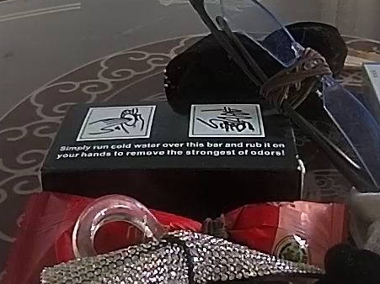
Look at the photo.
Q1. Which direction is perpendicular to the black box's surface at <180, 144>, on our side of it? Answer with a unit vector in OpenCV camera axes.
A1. [-0.05, -0.82, -0.57]

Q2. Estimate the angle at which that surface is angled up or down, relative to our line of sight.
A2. 55 deg up

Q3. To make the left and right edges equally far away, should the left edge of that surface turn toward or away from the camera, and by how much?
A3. turn it 6 deg toward the camera

